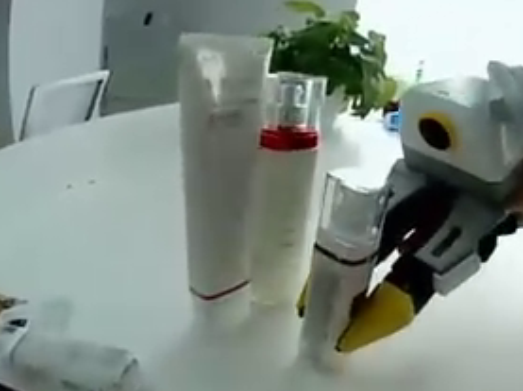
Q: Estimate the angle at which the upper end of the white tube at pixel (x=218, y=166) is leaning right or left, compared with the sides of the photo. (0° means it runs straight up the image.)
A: 1° right
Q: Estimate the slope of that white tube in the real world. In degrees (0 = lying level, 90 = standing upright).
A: 86°
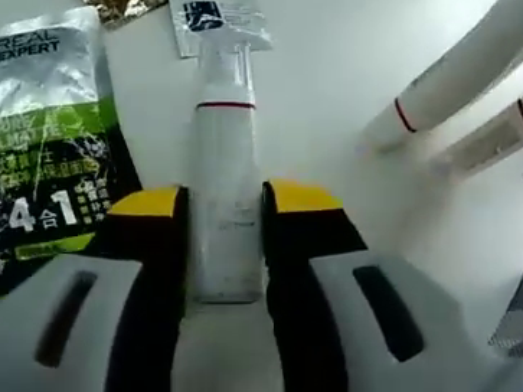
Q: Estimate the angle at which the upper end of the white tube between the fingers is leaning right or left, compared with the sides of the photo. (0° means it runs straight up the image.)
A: 0°
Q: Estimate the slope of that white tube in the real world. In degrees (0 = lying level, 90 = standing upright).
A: 3°
